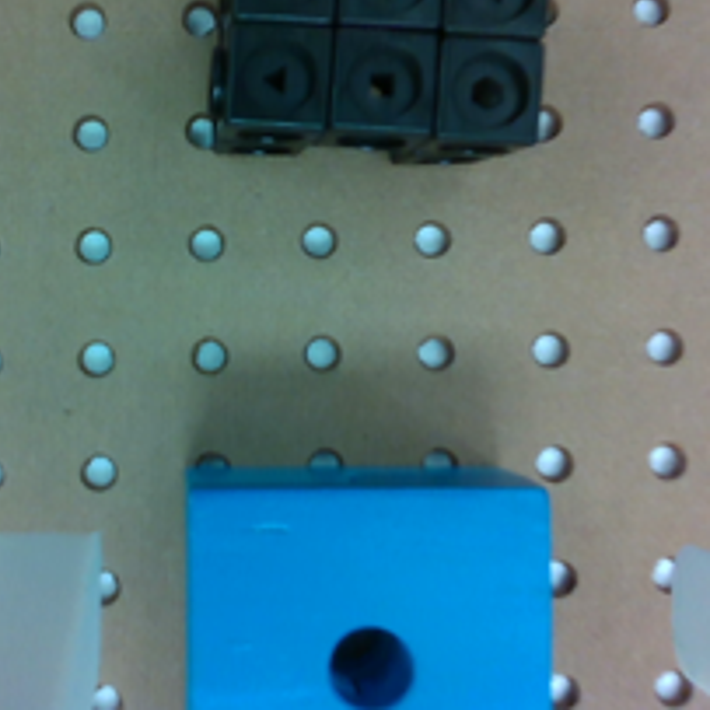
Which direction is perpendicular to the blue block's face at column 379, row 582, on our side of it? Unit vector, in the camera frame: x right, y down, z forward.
x=0.19, y=0.04, z=-0.98
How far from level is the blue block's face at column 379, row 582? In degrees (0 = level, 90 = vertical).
0 degrees
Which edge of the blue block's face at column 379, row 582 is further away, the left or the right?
right
